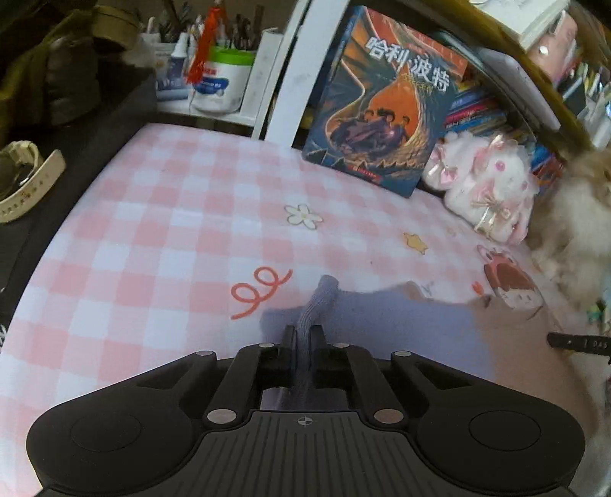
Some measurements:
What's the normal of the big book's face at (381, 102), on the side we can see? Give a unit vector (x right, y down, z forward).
(0.01, 0.50, -0.87)
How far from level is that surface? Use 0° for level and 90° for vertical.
77°.
